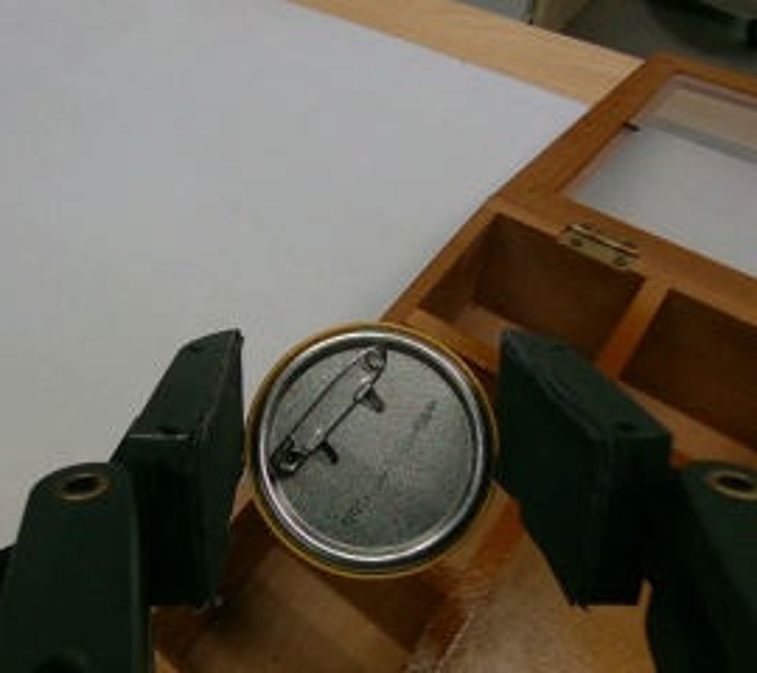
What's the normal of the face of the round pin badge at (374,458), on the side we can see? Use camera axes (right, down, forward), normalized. (0.07, -0.43, -0.90)
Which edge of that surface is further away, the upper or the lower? Upper.
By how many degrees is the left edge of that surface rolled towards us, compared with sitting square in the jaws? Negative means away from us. -2
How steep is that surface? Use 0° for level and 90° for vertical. 11 degrees.
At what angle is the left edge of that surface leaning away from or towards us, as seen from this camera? 4 degrees towards.
